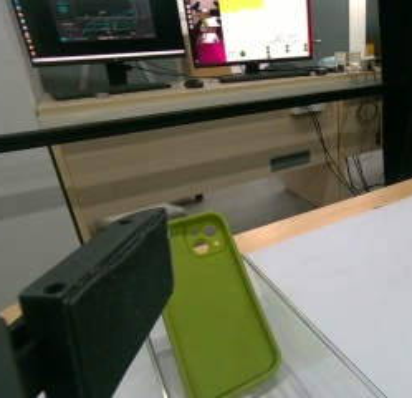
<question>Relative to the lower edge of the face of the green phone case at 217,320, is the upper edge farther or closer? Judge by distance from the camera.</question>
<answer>farther</answer>
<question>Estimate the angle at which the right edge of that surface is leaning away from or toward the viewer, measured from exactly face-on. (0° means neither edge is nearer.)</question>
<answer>away by 2 deg</answer>
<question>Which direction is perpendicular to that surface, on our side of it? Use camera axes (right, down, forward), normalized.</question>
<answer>x=0.02, y=-0.48, z=-0.88</answer>
